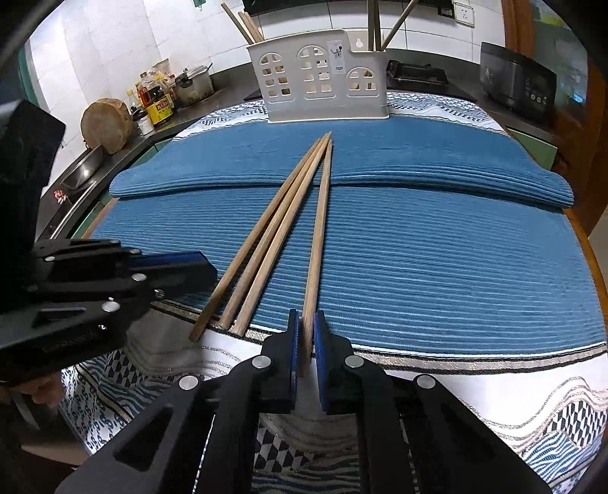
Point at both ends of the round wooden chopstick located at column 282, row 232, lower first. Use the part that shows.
column 238, row 334 and column 330, row 133
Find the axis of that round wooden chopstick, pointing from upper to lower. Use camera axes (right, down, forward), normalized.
(-0.30, 0.80, -0.52)
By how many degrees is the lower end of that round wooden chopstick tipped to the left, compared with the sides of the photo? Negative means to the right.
25
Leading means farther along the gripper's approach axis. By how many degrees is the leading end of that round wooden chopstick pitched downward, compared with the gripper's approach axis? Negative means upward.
-45
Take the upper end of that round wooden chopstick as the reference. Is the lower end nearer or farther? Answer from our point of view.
Nearer
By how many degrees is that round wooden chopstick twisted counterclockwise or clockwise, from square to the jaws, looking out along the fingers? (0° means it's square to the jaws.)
CW by 24°
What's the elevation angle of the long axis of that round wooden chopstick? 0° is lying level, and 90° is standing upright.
4°
